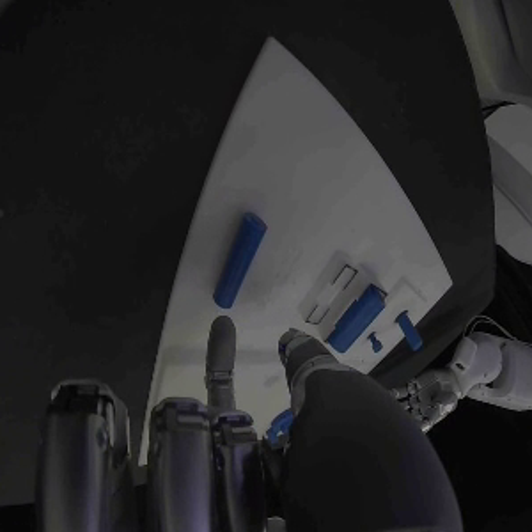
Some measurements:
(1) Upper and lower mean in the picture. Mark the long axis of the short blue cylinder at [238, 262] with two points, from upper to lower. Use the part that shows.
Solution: [258, 217] and [220, 307]
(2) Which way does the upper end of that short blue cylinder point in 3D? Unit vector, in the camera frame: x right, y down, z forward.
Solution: x=0.48, y=-0.78, z=-0.40
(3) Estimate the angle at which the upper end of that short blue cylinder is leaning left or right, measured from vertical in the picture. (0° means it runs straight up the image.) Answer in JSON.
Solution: {"direction": "right", "degrees": 23}
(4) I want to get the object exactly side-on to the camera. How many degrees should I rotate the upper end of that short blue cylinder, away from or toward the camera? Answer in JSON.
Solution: {"turn": "away", "degrees": 27}
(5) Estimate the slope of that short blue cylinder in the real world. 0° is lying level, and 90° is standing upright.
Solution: 0 degrees.
